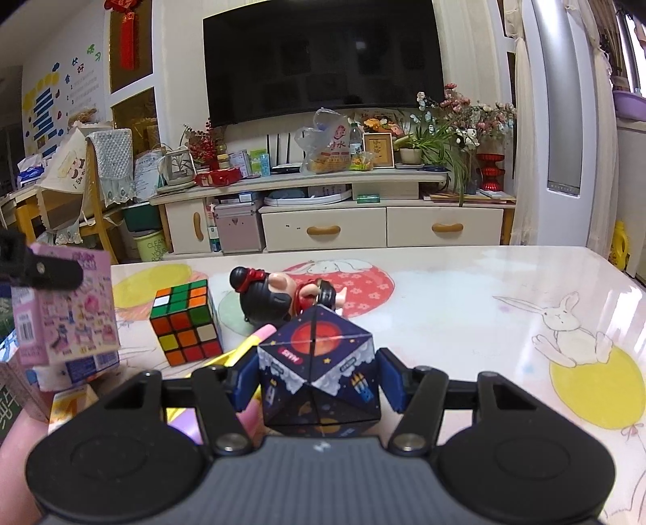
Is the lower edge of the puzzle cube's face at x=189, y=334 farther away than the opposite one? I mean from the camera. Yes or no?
yes

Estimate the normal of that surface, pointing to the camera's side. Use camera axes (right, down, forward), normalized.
x=0.38, y=0.34, z=-0.86

